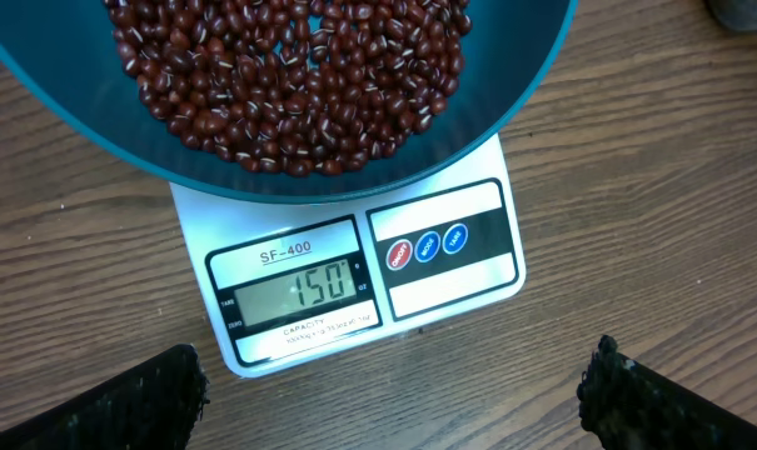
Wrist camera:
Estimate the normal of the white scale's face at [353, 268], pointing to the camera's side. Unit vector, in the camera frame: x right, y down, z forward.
(0.14, 0.10, -0.98)
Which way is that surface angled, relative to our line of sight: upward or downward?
Downward.
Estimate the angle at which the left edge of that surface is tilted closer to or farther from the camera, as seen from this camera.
5 degrees closer to the camera.
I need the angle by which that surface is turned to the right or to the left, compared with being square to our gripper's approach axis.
12 degrees to the right.
